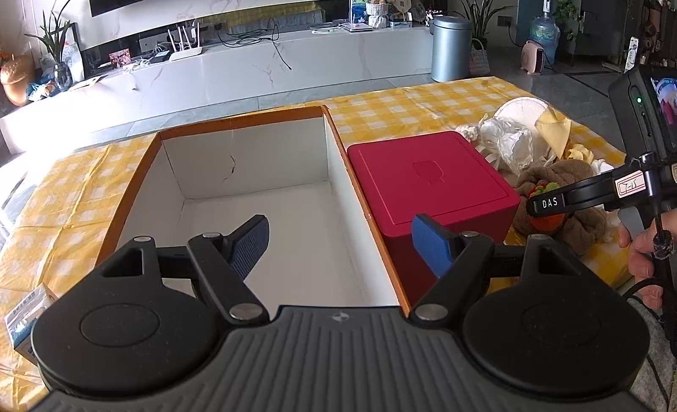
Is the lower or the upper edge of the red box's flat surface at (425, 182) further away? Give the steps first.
Normal (right, down, forward): (-0.05, -0.74, -0.67)
Result: Upper

